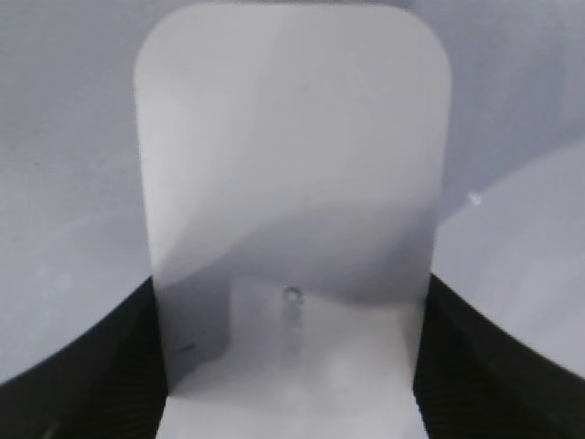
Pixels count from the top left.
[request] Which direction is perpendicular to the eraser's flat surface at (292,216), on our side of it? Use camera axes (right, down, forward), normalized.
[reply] (0.01, 0.35, -0.94)
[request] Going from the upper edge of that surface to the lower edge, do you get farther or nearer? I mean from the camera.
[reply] farther
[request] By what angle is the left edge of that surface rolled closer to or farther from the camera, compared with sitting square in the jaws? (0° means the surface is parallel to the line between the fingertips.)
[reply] 1° farther
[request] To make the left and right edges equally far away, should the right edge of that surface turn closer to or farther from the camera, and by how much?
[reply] 0°
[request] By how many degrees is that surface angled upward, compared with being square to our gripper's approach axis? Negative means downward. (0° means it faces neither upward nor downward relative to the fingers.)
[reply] 6
